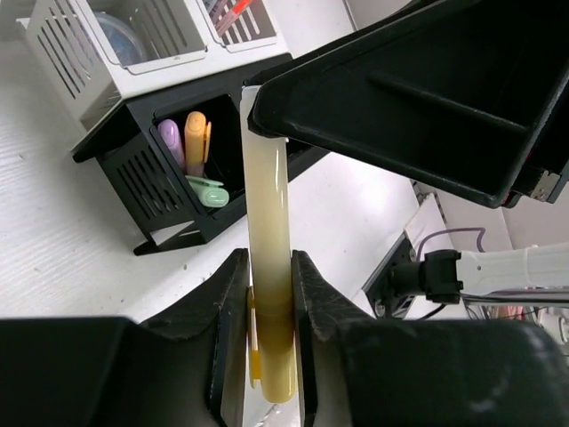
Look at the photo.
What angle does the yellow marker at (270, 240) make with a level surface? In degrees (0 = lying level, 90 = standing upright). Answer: 16°
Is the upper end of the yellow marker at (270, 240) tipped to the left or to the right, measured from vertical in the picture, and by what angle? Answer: 3° to the left
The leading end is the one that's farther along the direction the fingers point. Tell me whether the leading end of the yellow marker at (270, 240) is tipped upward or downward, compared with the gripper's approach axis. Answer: upward
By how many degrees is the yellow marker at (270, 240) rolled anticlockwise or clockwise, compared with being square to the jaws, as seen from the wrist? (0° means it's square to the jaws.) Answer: 2° anticlockwise
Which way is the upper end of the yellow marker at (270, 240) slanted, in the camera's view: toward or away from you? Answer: toward me
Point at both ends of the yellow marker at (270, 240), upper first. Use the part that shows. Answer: (262, 86) and (279, 402)
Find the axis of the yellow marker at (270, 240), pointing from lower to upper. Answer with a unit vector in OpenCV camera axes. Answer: (-0.04, -0.97, -0.22)
